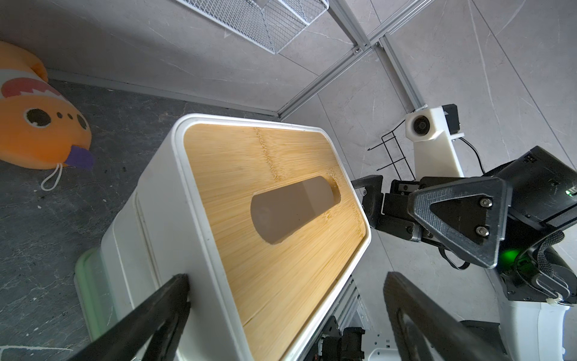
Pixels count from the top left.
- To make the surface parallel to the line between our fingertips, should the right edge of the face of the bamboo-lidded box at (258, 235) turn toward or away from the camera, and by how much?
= turn it toward the camera by 44 deg
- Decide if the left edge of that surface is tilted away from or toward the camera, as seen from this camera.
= toward
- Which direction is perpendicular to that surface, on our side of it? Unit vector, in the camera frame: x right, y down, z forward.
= x=0.70, y=-0.37, z=-0.61
